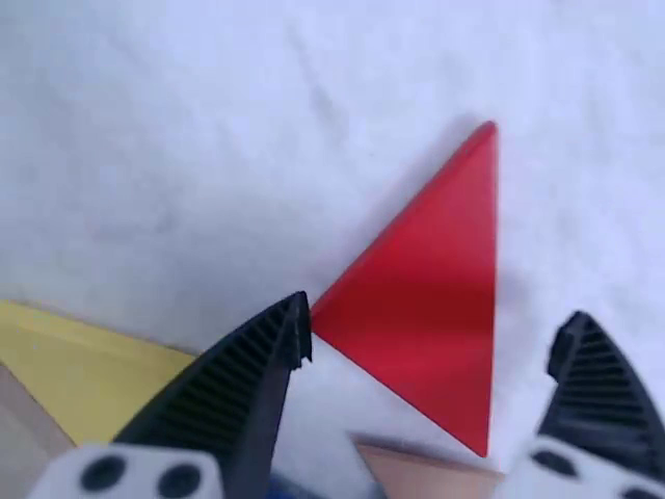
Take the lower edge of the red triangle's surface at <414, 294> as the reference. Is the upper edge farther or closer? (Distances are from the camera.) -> closer
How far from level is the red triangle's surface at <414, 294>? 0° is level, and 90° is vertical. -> 5°
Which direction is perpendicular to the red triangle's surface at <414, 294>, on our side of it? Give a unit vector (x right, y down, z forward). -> x=-0.07, y=0.40, z=-0.91
